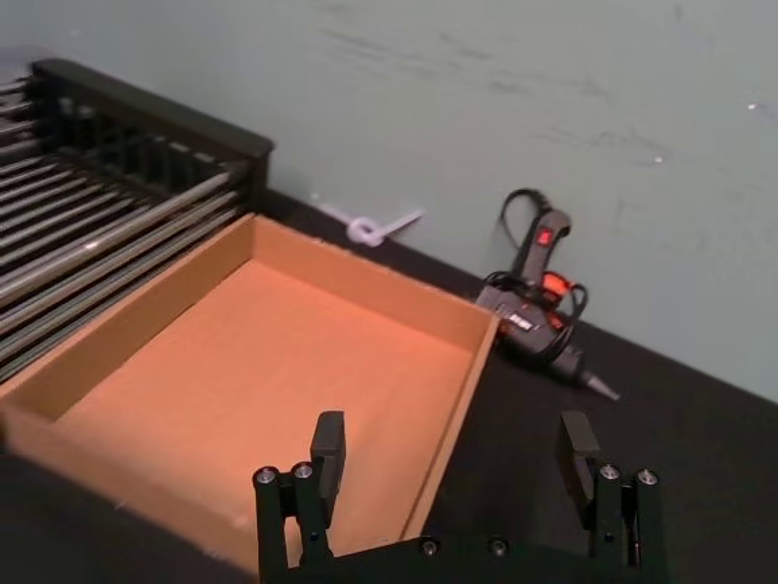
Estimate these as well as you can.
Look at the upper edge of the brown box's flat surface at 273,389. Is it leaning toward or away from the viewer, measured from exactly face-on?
away
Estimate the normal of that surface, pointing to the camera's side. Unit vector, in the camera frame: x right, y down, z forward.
x=0.17, y=-0.77, z=-0.61
